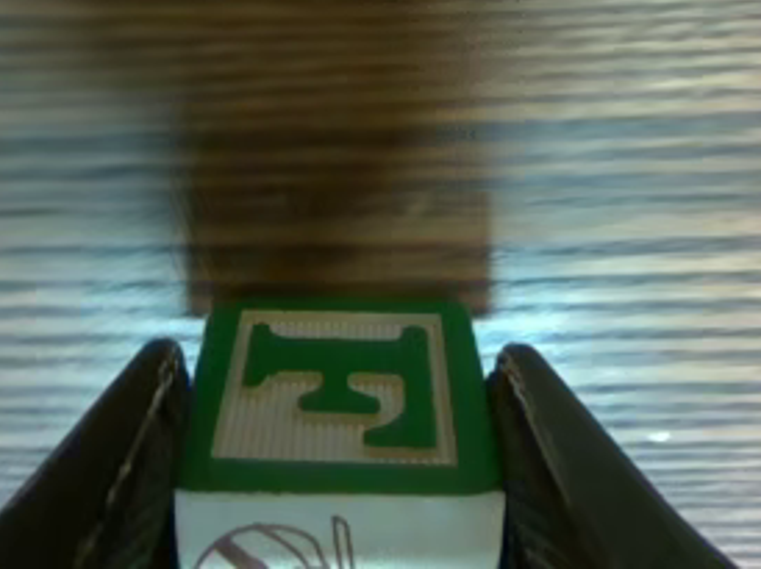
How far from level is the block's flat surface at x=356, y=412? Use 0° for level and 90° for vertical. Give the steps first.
Normal (right, down, forward): (0.05, -0.80, -0.59)
Up: (0.05, 0.54, -0.84)
Result: 86 degrees.
